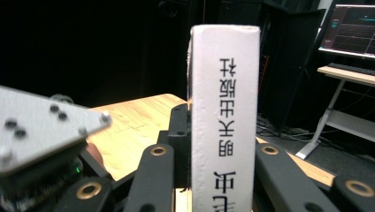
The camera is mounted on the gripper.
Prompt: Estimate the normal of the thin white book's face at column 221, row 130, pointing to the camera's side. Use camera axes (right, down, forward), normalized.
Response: (0.04, 0.16, -0.99)

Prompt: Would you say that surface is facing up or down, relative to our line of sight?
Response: Down

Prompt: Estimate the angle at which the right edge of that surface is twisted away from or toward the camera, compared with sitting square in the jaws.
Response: Away by 2 degrees

